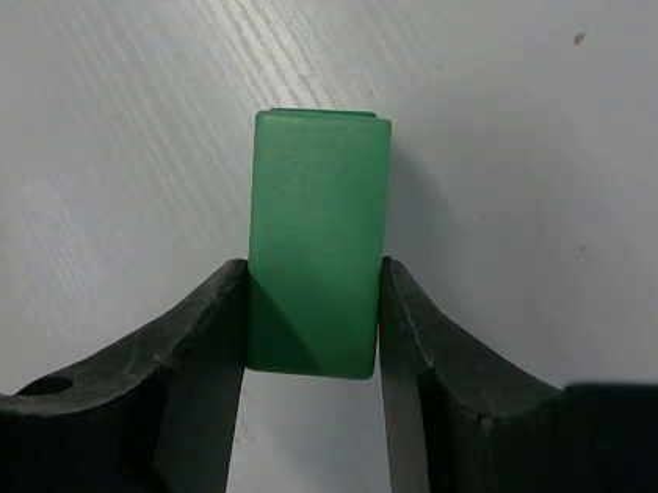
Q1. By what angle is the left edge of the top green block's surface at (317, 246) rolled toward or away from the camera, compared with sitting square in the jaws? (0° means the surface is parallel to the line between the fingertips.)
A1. 2 degrees away.

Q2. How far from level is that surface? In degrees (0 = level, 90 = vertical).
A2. 2 degrees.

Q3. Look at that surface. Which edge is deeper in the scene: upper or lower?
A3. Lower.

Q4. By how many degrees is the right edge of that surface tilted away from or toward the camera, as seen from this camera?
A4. 4 degrees toward.

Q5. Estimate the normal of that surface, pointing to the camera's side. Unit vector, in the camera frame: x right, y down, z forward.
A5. [-0.05, 0.14, -0.99]

